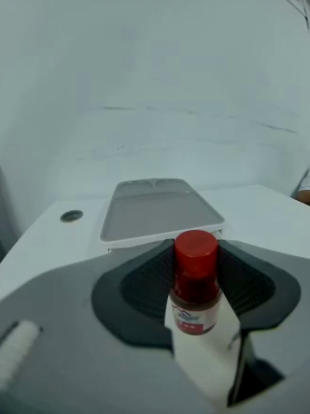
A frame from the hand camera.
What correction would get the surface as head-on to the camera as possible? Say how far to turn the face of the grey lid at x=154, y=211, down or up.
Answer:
Turn it 60° down.
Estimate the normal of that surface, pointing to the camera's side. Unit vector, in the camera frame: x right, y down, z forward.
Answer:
[-0.05, -0.88, -0.48]
